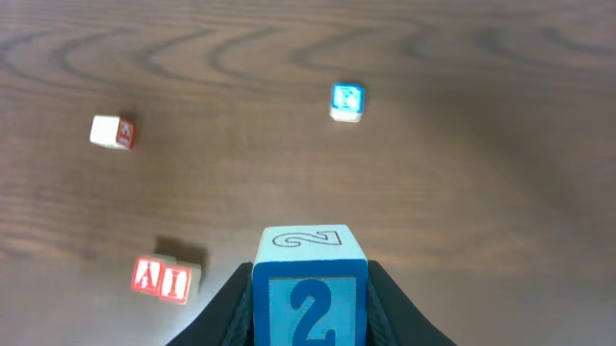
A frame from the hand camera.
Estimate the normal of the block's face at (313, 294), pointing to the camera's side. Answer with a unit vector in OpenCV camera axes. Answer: [0.09, 0.00, -1.00]
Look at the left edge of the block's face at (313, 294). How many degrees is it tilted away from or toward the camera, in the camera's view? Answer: toward by 6 degrees
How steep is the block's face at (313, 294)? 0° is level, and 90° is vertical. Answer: 12 degrees
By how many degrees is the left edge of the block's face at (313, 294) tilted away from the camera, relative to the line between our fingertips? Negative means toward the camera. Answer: -5
